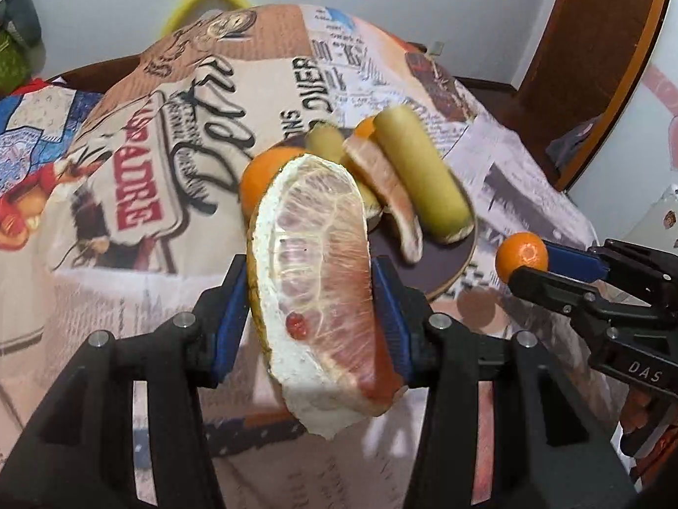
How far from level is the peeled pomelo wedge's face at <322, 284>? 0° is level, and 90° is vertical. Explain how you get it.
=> Normal (right, down, forward): [0.38, -0.32, -0.87]
Up: [0.21, -0.51, -0.83]
Result: 15°
